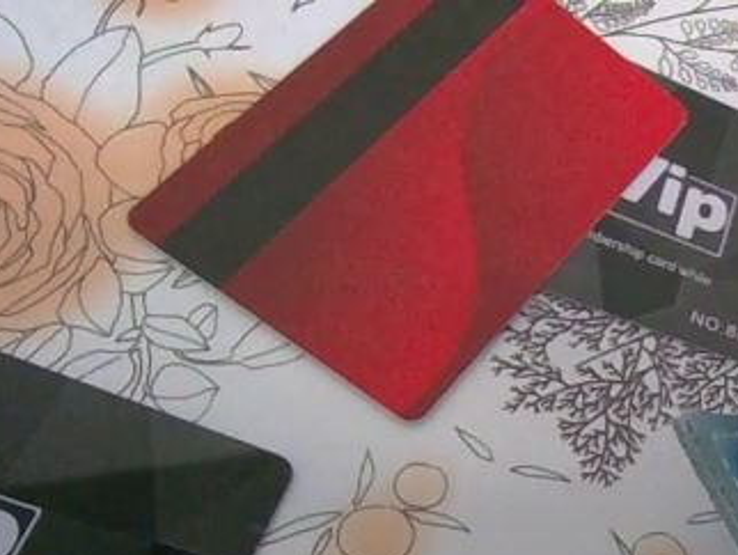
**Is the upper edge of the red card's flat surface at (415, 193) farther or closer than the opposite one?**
Farther

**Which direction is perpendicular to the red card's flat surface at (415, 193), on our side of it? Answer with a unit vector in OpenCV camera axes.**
[-0.02, -0.44, -0.90]

